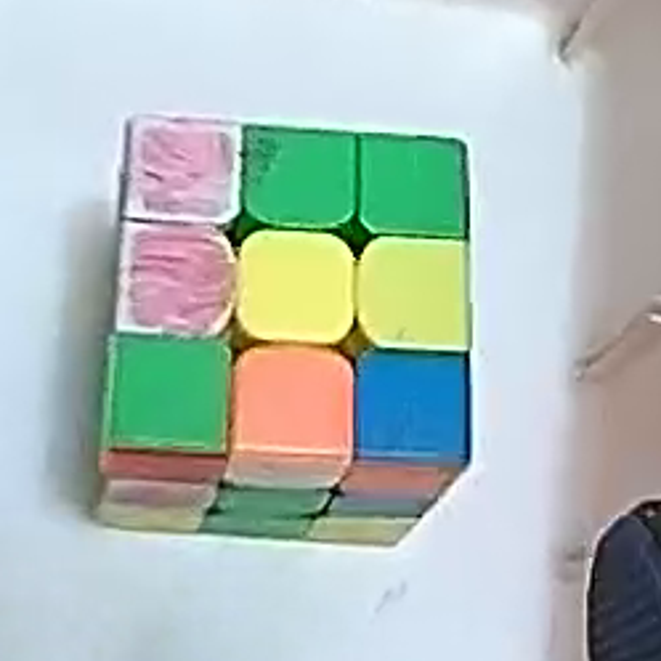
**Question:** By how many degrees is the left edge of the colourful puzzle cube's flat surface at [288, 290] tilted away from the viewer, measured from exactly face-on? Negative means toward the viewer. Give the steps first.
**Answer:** Normal (right, down, forward): (0.14, -0.31, -0.94)
Result: -7

